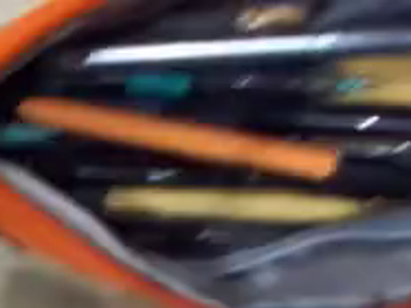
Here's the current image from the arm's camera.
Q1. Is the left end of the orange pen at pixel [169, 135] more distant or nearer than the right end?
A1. more distant

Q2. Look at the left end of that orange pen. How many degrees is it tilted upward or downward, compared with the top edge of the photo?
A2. upward by 12°

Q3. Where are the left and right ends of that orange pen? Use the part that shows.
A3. [19, 104] and [338, 170]

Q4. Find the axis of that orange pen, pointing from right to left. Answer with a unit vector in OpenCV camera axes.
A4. [-0.95, -0.27, 0.18]

